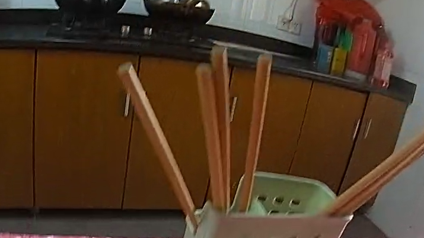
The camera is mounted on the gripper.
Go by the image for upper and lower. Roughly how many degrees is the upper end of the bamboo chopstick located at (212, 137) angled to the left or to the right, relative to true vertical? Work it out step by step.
Ends: upper (203, 64); lower (218, 211)
Axis, lower to upper (right, down, forward): [-0.07, -0.78, -0.62]
Up: [0.21, -0.94, -0.26]
Result: 15° to the left
